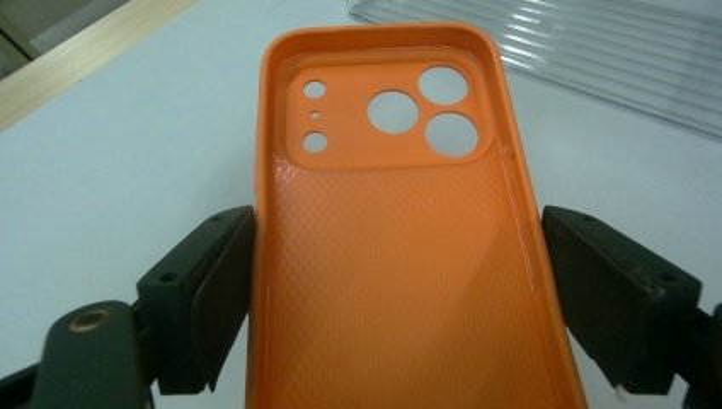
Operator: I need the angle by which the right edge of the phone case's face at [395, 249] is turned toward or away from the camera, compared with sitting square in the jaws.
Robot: 0°
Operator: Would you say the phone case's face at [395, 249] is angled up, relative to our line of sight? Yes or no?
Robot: yes
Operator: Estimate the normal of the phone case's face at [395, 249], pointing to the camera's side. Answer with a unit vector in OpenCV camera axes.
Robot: x=0.00, y=-0.36, z=-0.93
